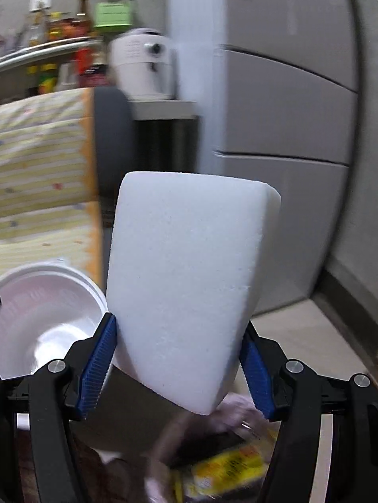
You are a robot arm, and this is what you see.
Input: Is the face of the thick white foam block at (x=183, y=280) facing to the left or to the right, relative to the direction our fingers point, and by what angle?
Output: 30° to the left
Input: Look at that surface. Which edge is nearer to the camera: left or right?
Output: The right edge
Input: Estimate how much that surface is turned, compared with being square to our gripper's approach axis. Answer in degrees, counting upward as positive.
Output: 10
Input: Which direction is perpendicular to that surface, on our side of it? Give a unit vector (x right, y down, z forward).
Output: [-0.44, 0.05, -0.89]
